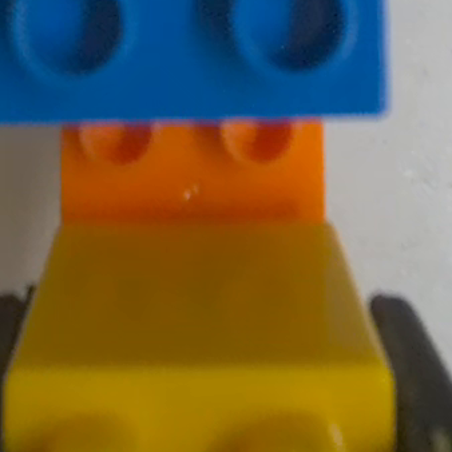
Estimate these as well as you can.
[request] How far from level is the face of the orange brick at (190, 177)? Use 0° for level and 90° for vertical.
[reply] 2 degrees
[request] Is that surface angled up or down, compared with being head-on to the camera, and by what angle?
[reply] Down by 16 degrees
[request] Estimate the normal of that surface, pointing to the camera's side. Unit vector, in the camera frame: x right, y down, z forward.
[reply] x=0.01, y=0.32, z=-0.95
